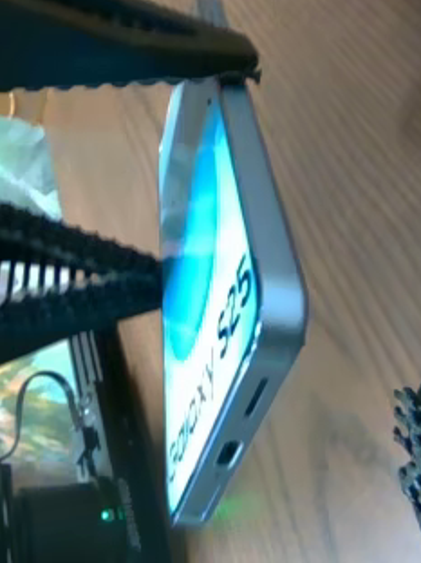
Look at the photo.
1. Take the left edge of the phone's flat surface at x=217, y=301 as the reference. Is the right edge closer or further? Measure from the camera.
Closer.
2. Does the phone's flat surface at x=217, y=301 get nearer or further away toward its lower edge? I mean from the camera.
Nearer.
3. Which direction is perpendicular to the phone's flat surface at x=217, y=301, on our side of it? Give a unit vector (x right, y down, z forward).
[-0.97, -0.13, -0.21]
